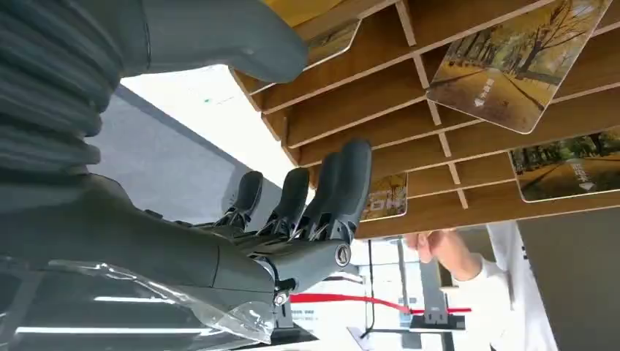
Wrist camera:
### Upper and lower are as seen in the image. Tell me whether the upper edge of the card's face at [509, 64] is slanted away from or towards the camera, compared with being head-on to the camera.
Away

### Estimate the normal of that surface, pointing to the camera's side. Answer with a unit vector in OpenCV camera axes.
x=-0.56, y=-0.12, z=-0.82

